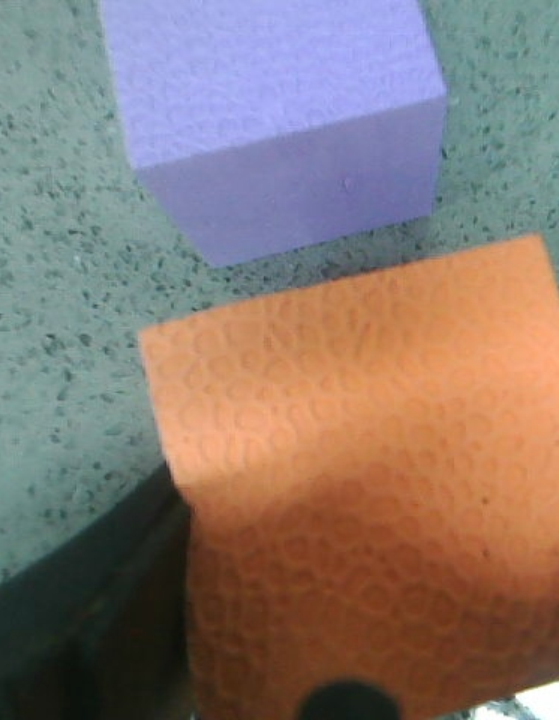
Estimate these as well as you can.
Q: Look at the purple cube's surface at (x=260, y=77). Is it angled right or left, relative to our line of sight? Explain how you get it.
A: Normal (right, down, forward): (-0.16, -0.20, -0.97)
Result: left
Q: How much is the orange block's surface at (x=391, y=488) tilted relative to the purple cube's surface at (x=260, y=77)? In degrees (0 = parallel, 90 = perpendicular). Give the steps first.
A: Normal (right, down, forward): (-0.08, -0.11, -0.99)
Other normal: (-0.16, -0.20, -0.97)
Result: 7°
